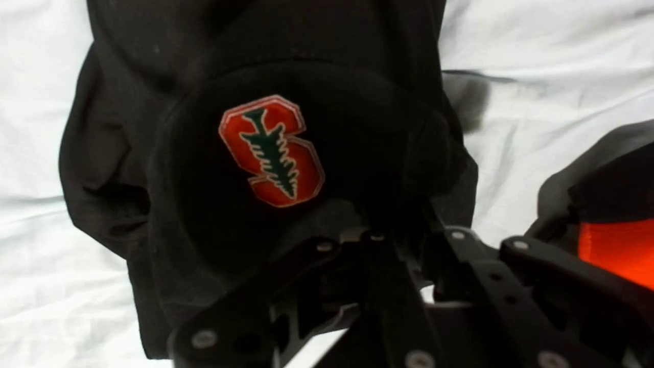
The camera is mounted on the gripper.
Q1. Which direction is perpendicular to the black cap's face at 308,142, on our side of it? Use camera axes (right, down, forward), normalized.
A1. (0.05, 0.37, -0.93)

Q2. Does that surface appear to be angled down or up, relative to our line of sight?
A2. down

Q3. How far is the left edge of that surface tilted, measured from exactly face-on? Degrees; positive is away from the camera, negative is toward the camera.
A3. 0

